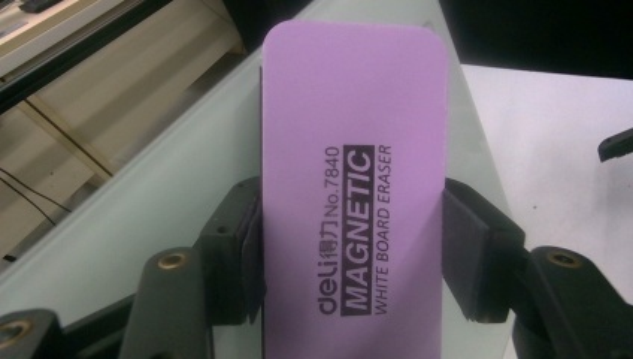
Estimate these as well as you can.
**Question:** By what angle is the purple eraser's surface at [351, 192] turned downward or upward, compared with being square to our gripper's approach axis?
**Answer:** 15° upward

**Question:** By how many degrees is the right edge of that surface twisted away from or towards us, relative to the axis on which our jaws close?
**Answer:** 5° away from us

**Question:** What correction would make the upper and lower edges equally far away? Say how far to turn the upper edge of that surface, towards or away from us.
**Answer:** turn it 5° away from us

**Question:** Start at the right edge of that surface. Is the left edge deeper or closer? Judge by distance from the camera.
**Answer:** closer

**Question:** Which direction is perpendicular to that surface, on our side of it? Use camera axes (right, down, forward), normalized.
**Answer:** x=0.09, y=0.04, z=-1.00

